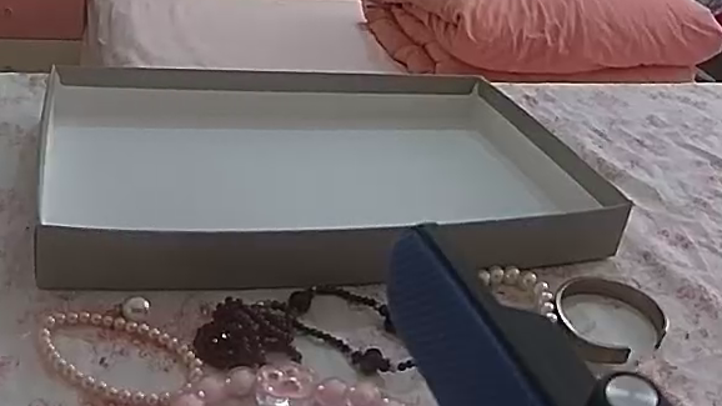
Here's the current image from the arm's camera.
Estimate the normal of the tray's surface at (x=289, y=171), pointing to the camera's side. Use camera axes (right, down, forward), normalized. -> [0.19, -0.85, -0.49]
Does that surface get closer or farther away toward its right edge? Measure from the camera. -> farther away
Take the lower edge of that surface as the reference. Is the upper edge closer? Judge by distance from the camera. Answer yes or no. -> no
